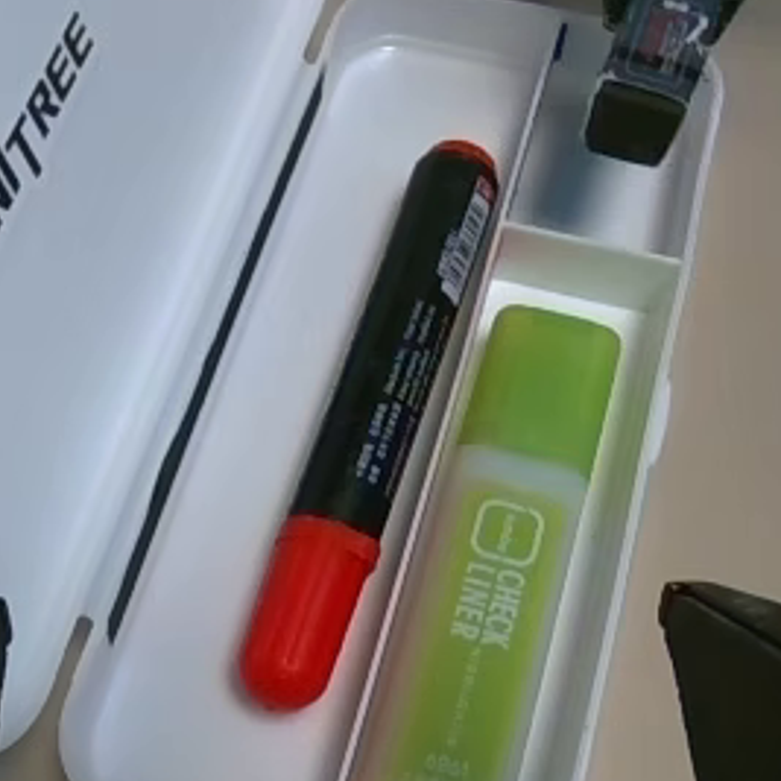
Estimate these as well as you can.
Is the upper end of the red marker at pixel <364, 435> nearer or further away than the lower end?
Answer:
Further away.
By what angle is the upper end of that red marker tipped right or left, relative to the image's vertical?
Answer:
Right by 19 degrees.
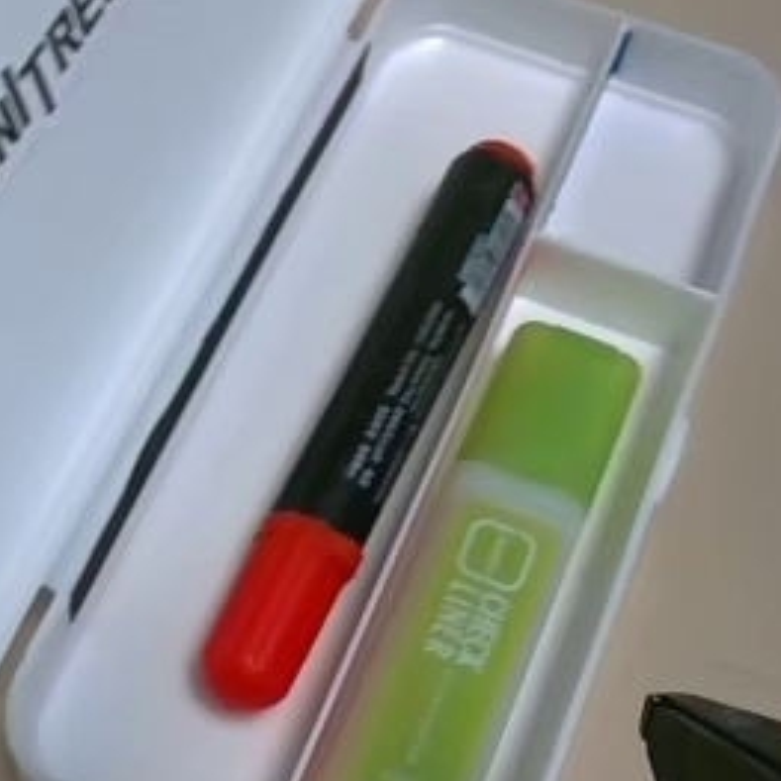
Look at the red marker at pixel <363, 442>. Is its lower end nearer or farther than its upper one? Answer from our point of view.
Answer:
Nearer.
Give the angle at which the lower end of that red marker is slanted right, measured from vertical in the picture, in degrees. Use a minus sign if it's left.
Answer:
-28
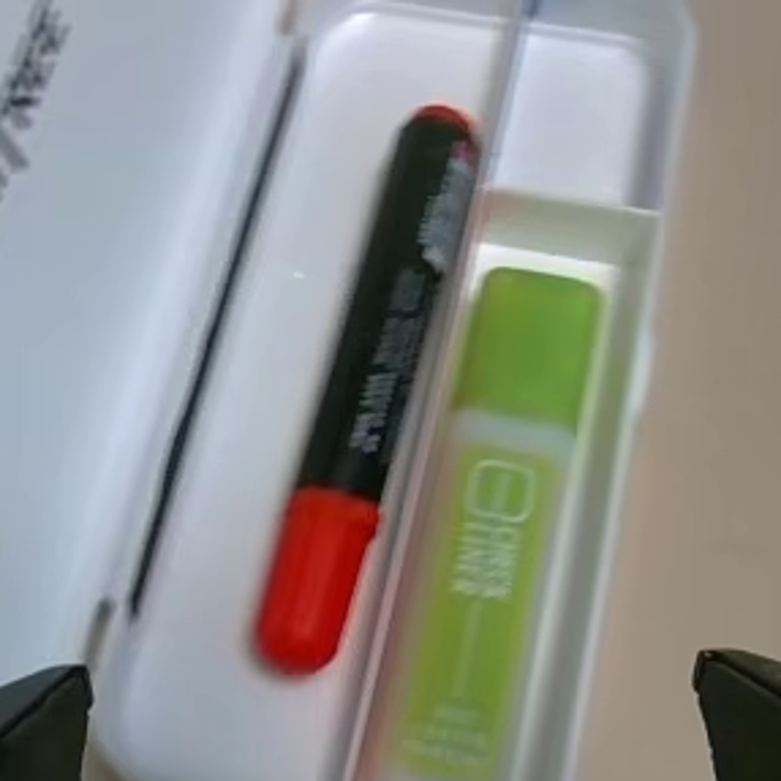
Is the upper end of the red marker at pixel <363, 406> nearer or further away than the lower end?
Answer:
Further away.
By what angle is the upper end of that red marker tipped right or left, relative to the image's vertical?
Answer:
Right by 16 degrees.
